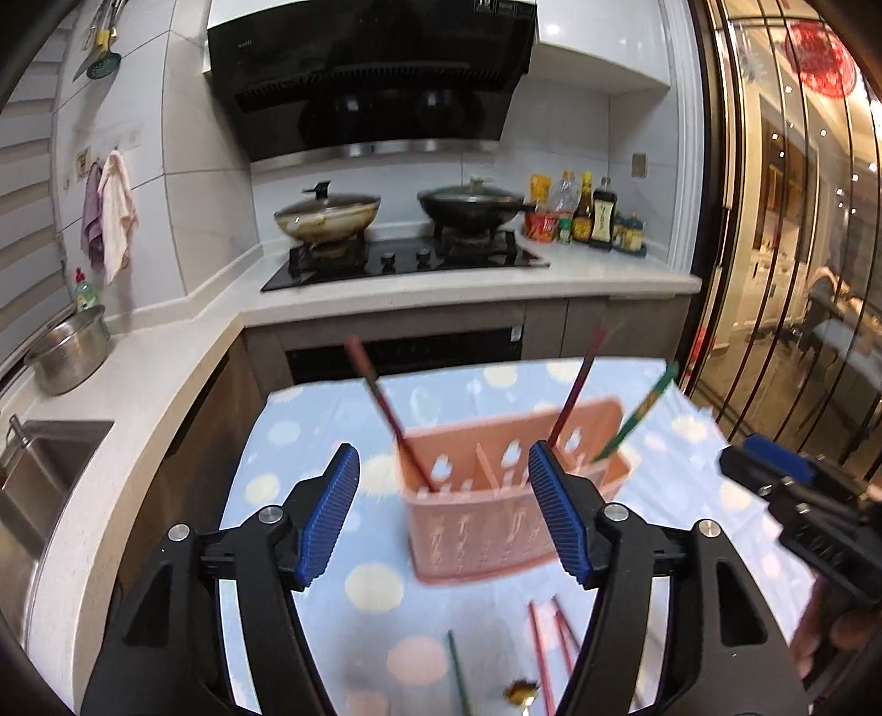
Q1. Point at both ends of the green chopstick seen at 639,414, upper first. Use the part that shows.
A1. 677,363 and 596,463

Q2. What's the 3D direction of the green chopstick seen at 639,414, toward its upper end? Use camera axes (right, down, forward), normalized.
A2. x=0.45, y=-0.79, z=-0.41

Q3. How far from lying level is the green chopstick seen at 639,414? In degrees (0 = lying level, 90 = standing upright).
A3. 62 deg

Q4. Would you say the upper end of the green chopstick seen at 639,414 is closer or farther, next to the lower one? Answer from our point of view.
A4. closer

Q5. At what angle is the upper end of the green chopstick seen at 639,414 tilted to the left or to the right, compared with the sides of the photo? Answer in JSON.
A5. {"direction": "right", "degrees": 39}

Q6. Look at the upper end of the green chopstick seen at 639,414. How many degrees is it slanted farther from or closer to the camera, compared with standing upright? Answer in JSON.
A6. {"direction": "farther", "degrees": 22}

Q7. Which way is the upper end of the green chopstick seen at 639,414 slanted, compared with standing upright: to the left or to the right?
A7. right

